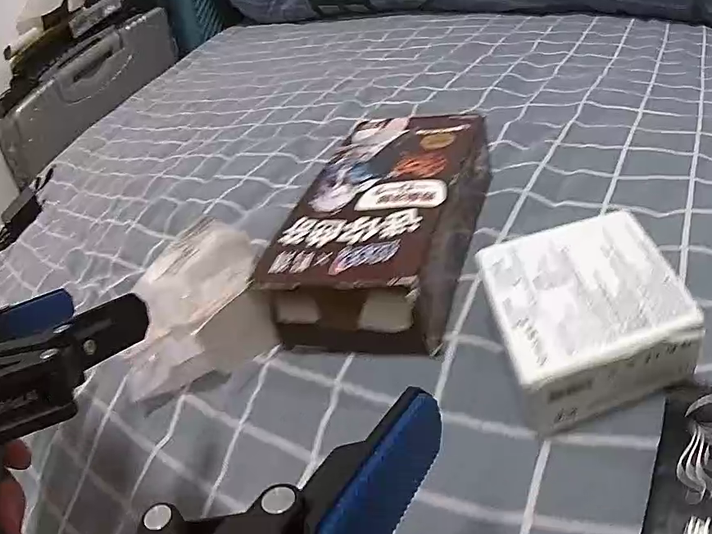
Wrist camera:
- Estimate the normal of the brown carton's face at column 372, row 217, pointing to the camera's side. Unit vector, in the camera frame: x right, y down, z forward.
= [-0.35, -0.73, -0.59]
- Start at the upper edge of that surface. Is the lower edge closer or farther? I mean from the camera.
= closer
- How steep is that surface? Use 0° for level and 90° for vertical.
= 2°
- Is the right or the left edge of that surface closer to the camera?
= the right edge
